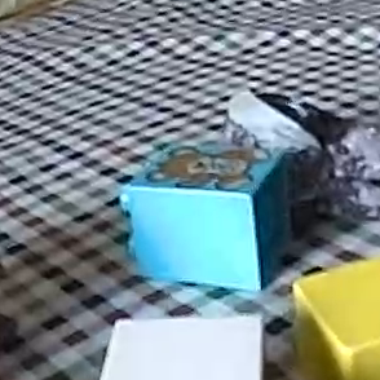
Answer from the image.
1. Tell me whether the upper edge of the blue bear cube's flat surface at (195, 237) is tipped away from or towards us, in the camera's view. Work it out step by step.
Normal (right, down, forward): x=-0.38, y=0.44, z=-0.82
Result: towards us
